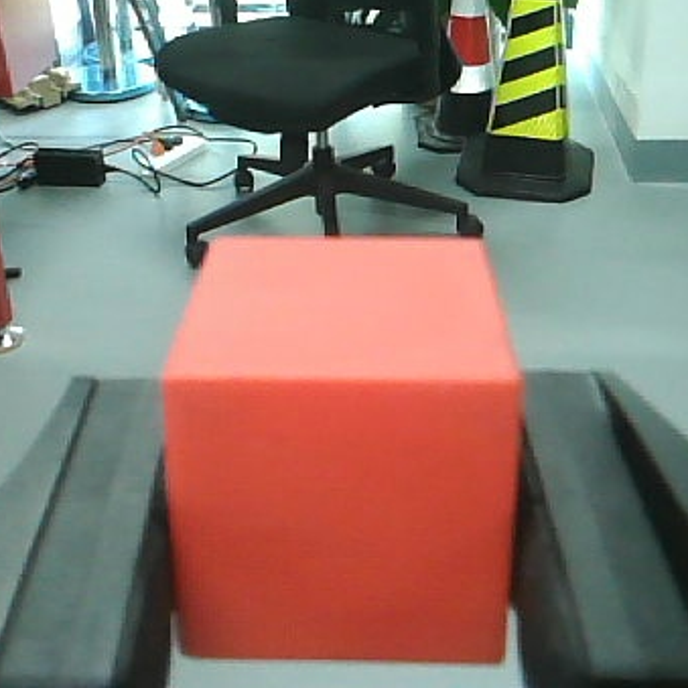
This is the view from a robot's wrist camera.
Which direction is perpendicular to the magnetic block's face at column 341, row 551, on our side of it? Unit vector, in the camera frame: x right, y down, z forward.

x=0.02, y=0.51, z=-0.86

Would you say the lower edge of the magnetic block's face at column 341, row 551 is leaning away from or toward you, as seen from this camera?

away

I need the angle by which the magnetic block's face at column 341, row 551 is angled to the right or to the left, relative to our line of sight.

1° right

